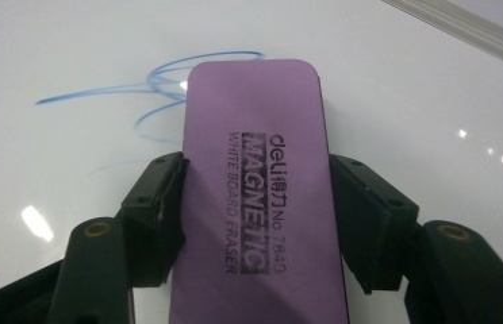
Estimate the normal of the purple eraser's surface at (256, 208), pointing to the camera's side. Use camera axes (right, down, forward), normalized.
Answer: [0.01, -0.31, -0.95]
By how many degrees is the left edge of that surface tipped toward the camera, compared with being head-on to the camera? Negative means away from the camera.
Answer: 2
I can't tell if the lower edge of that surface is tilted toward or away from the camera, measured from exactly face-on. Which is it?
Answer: Toward the camera
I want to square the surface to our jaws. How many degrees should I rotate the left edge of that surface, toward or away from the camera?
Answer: Turn it toward the camera by 5 degrees
